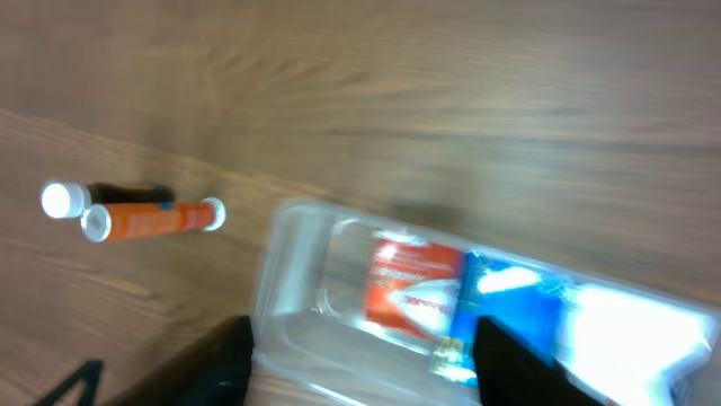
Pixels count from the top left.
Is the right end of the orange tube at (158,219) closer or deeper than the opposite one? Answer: Deeper
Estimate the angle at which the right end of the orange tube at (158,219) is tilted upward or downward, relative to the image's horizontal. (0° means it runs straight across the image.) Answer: Up by 4°
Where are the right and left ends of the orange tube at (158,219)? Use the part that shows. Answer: (225,214) and (81,225)
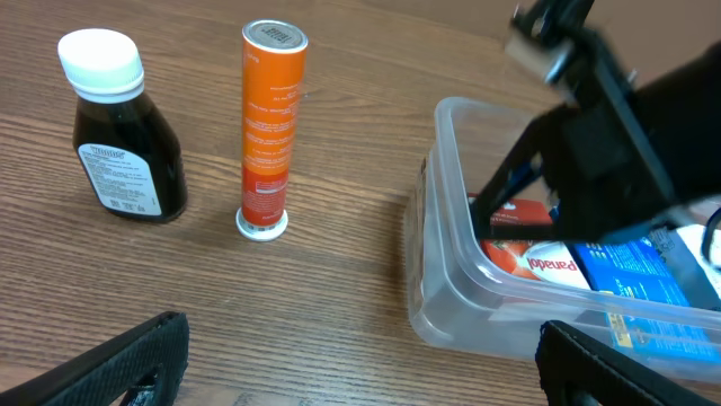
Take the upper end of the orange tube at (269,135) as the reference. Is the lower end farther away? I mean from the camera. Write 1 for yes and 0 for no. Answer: 1
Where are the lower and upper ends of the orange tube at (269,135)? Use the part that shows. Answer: (263,240) and (275,20)
